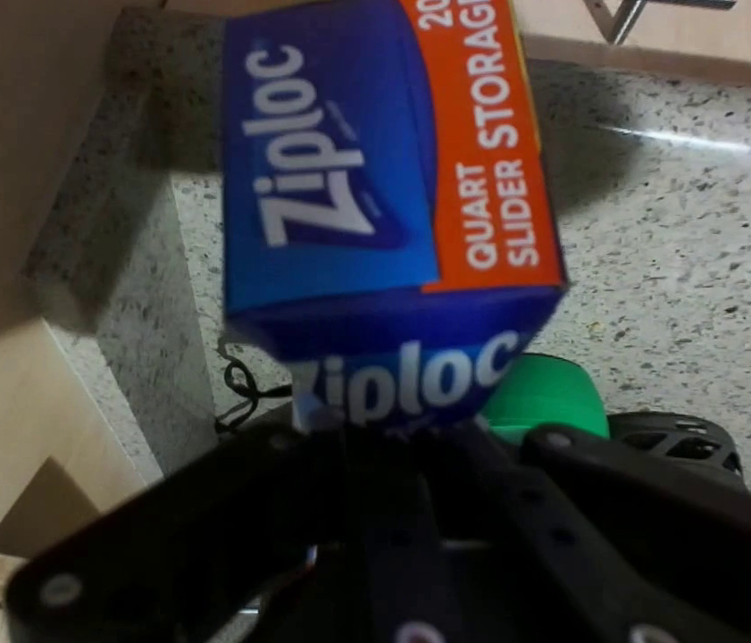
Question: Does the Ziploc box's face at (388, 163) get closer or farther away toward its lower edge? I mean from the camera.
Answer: closer

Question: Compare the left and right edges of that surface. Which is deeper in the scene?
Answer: right

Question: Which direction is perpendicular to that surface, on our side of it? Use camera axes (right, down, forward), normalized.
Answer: [0.12, -0.32, -0.94]

